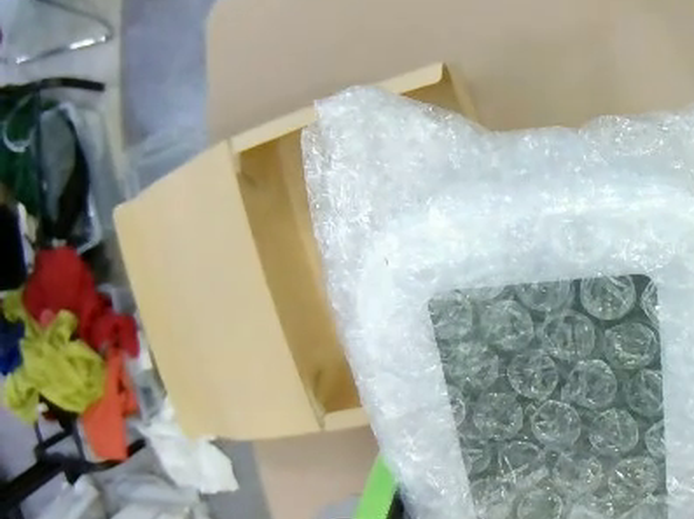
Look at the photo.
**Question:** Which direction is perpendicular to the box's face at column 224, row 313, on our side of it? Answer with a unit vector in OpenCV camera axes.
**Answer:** x=-0.58, y=0.21, z=-0.79

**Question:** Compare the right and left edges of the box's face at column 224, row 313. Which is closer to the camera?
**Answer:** Right.

